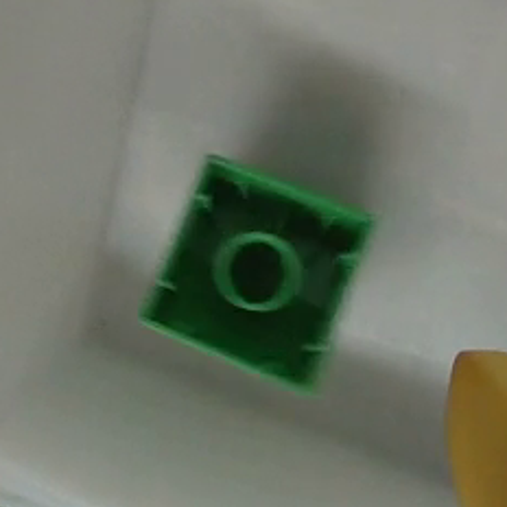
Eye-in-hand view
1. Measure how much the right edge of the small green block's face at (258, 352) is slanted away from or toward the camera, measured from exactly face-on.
6 degrees toward the camera
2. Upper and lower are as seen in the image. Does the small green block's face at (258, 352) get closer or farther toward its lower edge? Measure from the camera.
farther
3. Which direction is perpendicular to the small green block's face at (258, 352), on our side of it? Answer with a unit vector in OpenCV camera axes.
[-0.11, 0.08, -0.99]
